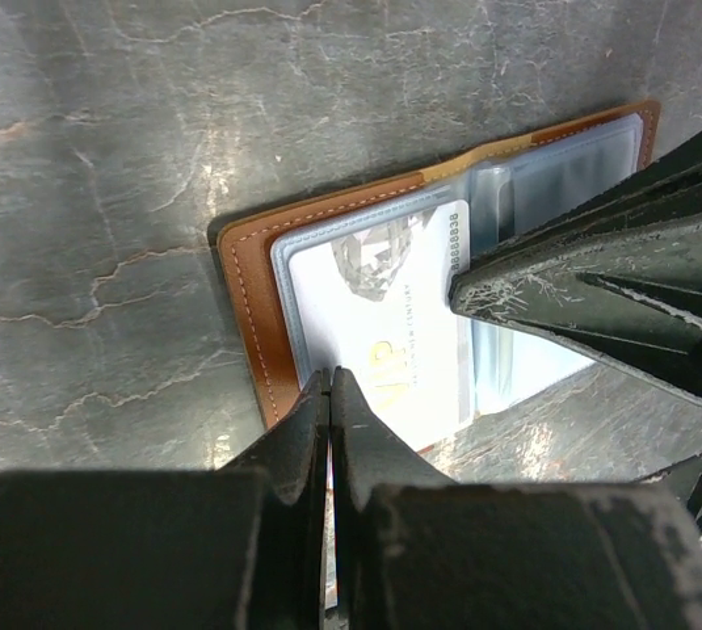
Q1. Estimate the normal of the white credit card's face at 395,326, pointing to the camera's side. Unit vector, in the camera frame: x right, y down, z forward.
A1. [0.44, 0.40, -0.80]

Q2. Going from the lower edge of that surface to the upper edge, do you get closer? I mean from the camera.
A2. yes

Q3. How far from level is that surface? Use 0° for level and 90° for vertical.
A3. 4 degrees

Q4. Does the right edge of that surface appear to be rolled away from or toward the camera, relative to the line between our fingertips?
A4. away from the camera

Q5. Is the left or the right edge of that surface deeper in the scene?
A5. the right edge

